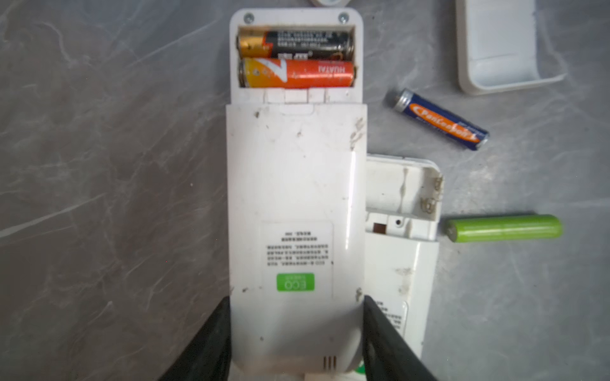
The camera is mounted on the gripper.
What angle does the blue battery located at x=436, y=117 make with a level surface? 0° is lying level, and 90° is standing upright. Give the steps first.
Ends: right x=484, y=143; left x=395, y=96
Axis, left to right (right, down, forward): [0.86, 0.50, -0.08]
Up: [-0.13, 0.08, -0.99]
Result: 1°

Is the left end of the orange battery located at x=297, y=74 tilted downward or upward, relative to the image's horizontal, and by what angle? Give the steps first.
Ends: left x=239, y=73; right x=354, y=75
Result: Up by 1°

